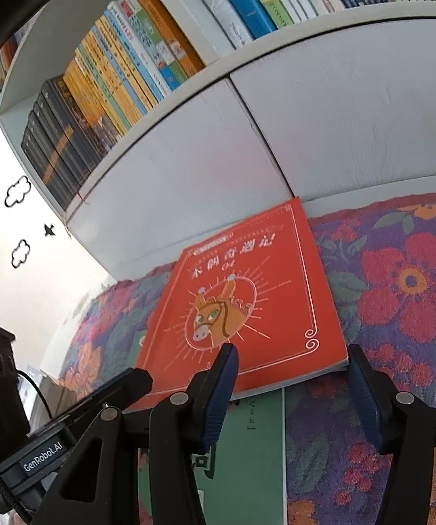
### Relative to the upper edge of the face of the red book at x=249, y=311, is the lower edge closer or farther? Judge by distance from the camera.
closer

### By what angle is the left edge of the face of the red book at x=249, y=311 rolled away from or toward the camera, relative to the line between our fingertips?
away from the camera by 24°

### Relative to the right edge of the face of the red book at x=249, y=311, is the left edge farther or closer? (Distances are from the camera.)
farther

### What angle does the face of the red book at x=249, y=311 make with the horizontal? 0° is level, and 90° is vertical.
5°

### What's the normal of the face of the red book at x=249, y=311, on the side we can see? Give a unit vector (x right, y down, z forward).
x=-0.54, y=-0.73, z=-0.41

